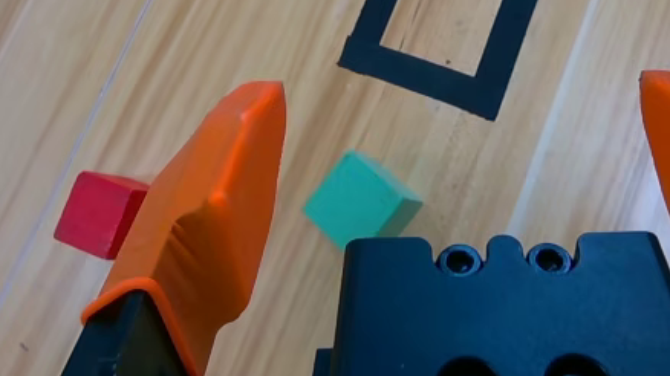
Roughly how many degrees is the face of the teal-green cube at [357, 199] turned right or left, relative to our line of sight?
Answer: Left by 21°.
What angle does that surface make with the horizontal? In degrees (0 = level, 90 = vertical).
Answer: 1°.
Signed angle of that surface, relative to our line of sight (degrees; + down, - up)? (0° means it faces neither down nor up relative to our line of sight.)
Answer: -5
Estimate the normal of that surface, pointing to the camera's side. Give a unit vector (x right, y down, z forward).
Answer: x=-0.38, y=-0.10, z=-0.92
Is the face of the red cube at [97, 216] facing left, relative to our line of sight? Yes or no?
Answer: Yes.
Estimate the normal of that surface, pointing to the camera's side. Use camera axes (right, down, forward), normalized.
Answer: x=-0.40, y=-0.10, z=-0.91
